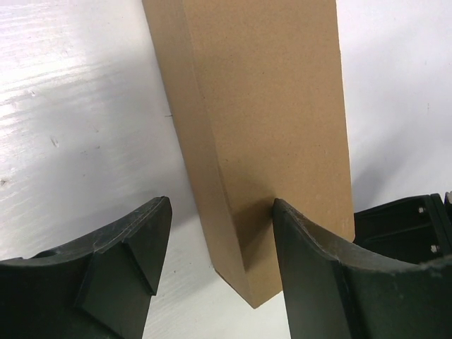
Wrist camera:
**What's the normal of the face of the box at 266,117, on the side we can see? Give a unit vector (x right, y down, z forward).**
[0.50, 0.16, -0.85]

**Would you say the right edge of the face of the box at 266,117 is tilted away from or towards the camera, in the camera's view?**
Away from the camera

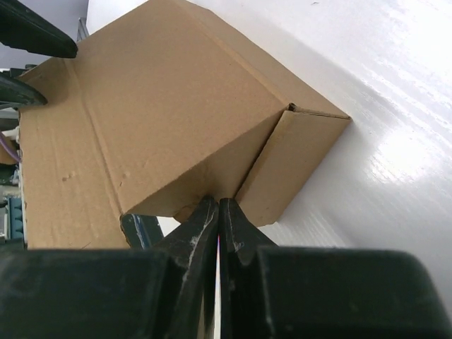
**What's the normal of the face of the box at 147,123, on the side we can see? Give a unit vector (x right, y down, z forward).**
[-0.32, -0.46, -0.83]

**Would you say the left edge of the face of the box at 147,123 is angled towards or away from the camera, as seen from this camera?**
Away from the camera

